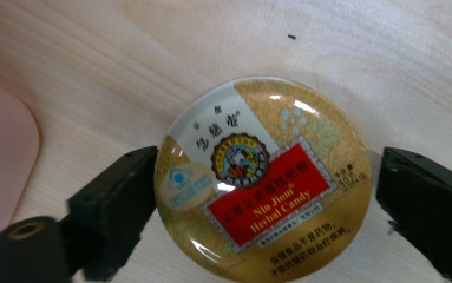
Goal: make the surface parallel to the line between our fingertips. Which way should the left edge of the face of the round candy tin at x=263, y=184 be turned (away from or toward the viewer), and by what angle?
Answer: turn it toward the viewer by 2°
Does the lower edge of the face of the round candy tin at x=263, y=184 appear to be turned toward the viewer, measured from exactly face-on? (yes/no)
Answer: no
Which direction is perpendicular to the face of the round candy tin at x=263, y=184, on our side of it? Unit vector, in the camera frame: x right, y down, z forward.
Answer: [-0.11, 0.19, -0.98]
